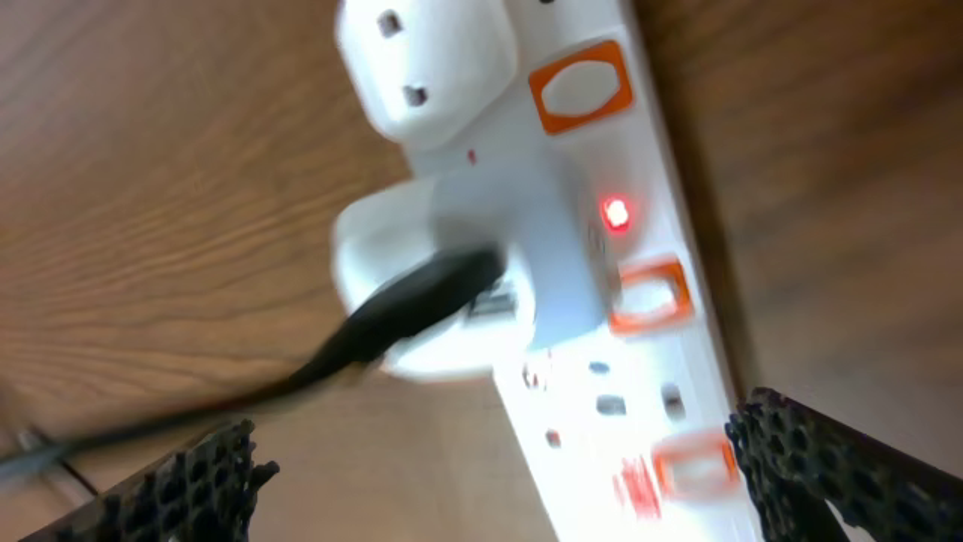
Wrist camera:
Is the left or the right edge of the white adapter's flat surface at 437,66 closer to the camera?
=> The right edge
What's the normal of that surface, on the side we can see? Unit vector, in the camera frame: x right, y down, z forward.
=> (-0.43, 0.41, -0.80)
